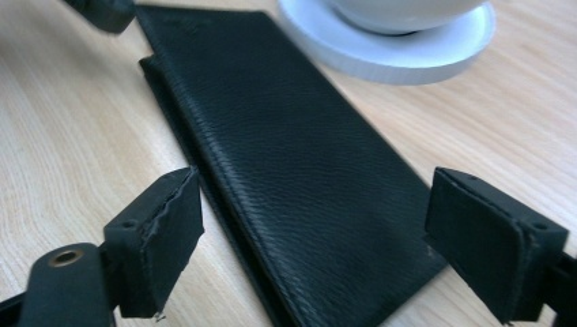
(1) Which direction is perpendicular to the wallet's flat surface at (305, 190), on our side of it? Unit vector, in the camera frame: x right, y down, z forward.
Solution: x=0.15, y=-0.54, z=-0.83
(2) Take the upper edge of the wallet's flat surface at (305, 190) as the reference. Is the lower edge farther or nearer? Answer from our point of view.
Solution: Nearer.
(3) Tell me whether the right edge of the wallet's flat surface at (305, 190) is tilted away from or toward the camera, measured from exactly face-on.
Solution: Away from the camera.
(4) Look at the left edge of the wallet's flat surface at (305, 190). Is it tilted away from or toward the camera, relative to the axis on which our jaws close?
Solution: Toward the camera.
